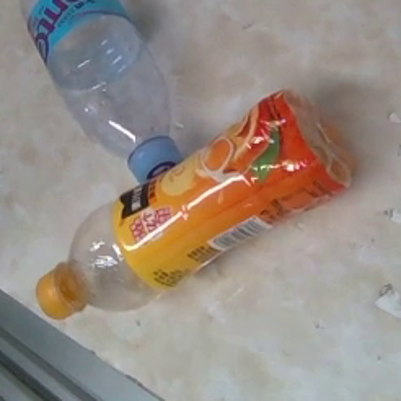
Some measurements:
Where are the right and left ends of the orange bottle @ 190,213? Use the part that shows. 329,125 and 40,307
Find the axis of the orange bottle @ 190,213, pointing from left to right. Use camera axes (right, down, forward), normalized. [0.77, -0.48, -0.42]
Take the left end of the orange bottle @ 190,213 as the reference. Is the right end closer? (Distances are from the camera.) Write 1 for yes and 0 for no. 1
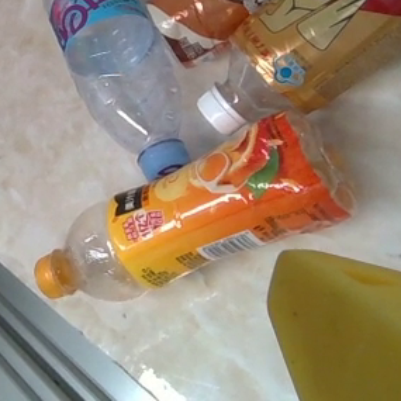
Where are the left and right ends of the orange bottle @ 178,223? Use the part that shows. 37,283 and 331,157
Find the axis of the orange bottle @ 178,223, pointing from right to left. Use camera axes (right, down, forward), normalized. [-0.84, 0.41, 0.36]
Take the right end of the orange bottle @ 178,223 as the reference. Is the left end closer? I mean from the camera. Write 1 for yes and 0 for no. 0
